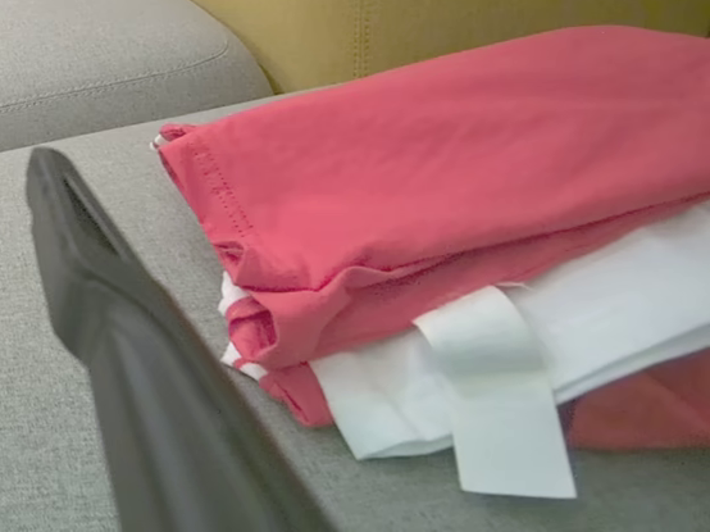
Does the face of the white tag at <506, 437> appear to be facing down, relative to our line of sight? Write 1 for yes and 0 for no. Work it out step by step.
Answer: Normal (right, down, forward): (-0.16, -0.38, -0.91)
Result: 0
